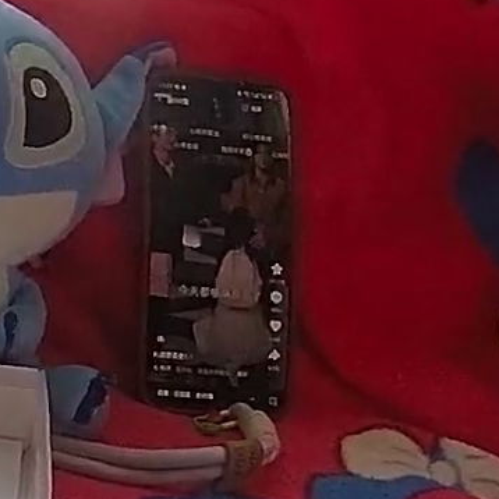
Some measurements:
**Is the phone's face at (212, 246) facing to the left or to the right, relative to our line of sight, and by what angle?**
right by 14 degrees

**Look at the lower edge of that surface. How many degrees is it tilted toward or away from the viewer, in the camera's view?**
toward by 7 degrees

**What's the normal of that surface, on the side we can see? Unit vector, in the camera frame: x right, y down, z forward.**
[0.27, -0.12, -0.96]

